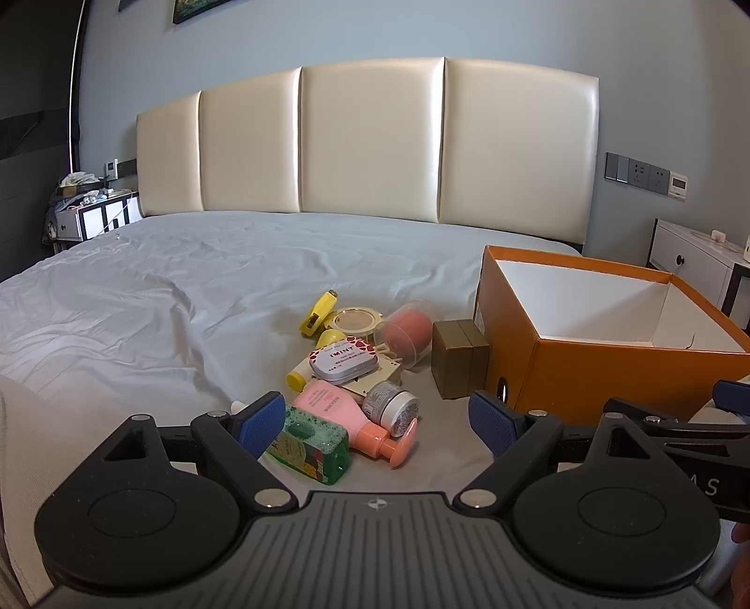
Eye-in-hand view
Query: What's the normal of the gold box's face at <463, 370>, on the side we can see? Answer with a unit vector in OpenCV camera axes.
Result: [0.04, 0.40, -0.92]
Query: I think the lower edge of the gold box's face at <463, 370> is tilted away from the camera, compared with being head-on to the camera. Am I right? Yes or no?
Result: Yes
